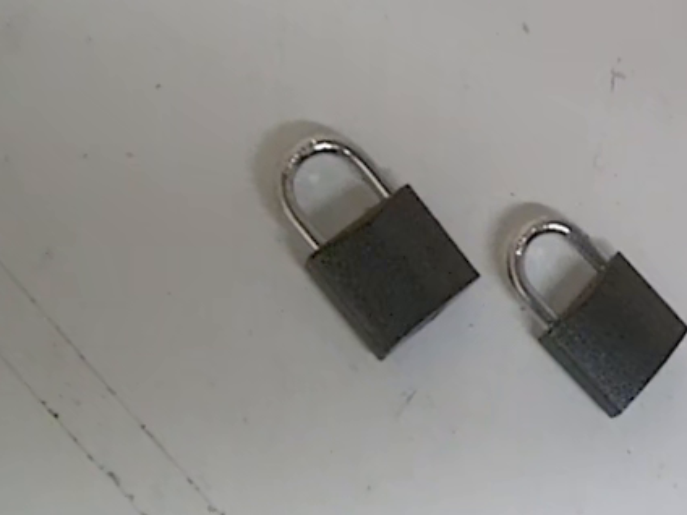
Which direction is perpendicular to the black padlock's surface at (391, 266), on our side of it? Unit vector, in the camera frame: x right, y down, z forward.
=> (0.21, -0.25, -0.94)
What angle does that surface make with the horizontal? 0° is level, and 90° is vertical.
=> 4°.
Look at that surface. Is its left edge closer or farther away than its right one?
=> Closer.
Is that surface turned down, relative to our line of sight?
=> No.
